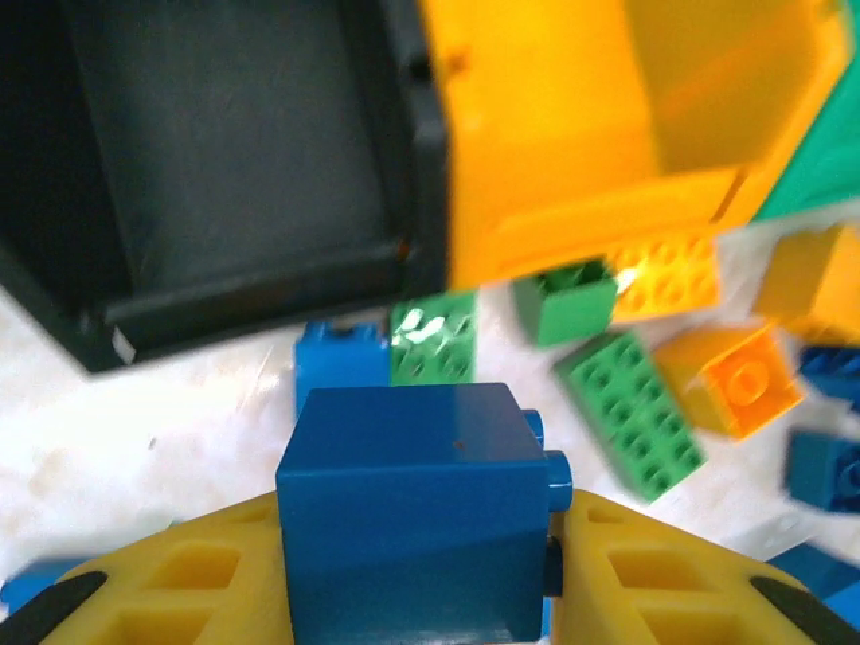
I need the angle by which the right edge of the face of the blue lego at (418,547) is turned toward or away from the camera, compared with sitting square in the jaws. away by 3°
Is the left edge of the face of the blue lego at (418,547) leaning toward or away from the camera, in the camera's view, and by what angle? toward by 3°
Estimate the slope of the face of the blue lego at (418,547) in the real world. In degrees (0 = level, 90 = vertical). 15°
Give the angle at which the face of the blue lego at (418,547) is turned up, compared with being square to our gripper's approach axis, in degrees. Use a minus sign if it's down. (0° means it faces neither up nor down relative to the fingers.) 11
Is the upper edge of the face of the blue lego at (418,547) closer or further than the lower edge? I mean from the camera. closer
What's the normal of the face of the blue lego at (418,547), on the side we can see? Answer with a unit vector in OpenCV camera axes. (0.06, 0.25, -0.97)
